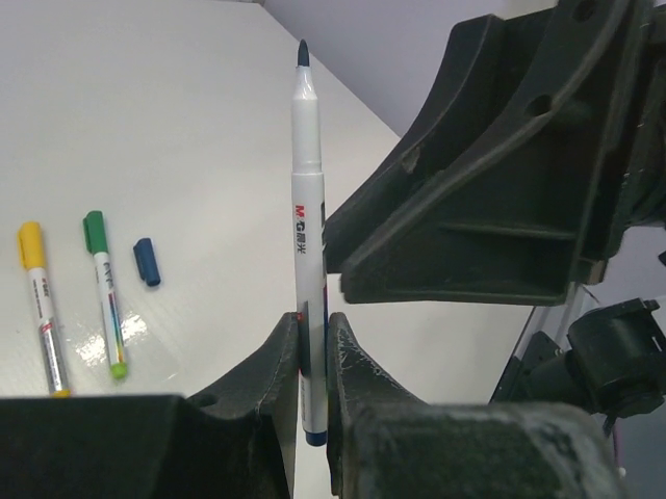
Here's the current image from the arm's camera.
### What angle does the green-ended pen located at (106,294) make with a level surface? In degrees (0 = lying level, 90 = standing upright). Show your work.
Ends: upper (92,211); lower (121,378)
Axis, lower to upper (right, down, forward): x=-0.39, y=-0.80, z=0.44
Up: x=0.45, y=-0.59, z=-0.67
Result: 0 degrees

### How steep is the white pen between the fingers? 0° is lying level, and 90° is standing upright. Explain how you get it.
Ends: upper (303,41); lower (317,445)
Axis, lower to upper (right, down, forward): x=-0.02, y=-0.96, z=-0.27
Up: x=0.45, y=-0.59, z=-0.67
Result: 48 degrees

